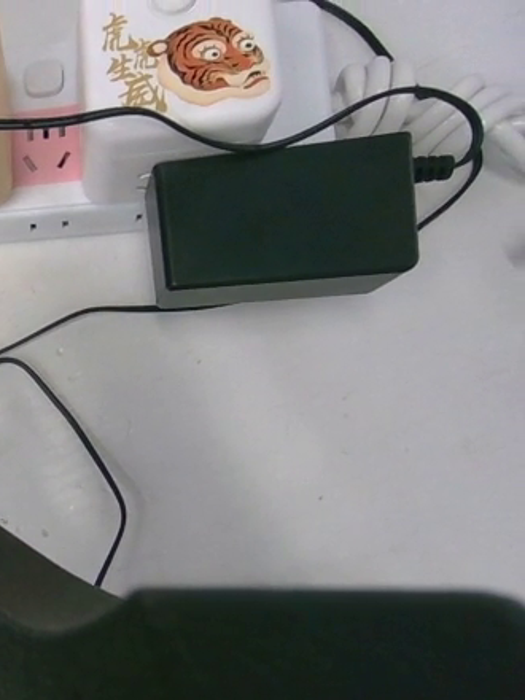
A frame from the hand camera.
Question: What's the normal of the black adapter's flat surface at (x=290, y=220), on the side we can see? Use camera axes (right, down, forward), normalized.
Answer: (0.25, -0.05, -0.97)

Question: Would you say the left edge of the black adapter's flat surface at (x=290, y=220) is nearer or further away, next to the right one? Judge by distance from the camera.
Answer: nearer

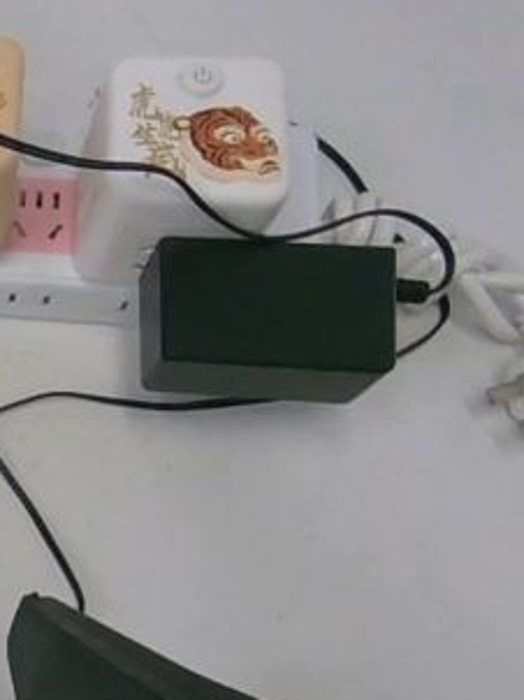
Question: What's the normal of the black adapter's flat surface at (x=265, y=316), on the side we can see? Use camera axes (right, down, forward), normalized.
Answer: (0.33, -0.29, -0.90)

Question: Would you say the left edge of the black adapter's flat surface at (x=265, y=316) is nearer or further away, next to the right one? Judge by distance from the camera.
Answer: nearer

